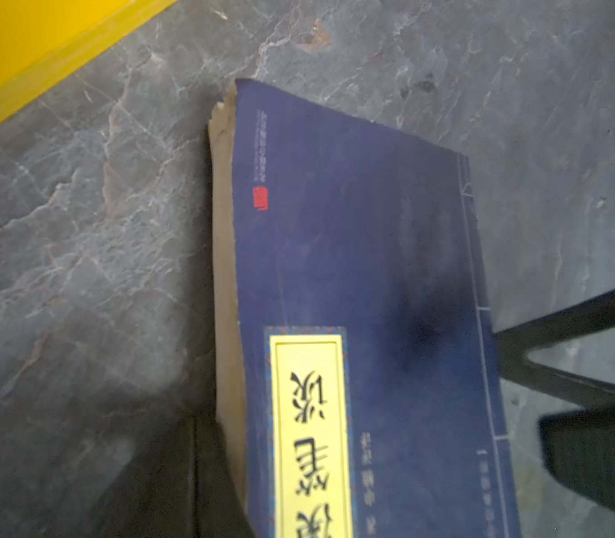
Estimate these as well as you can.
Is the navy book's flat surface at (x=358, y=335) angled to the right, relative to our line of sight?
yep
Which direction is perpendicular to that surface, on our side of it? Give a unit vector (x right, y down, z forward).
(0.67, -0.14, -0.73)
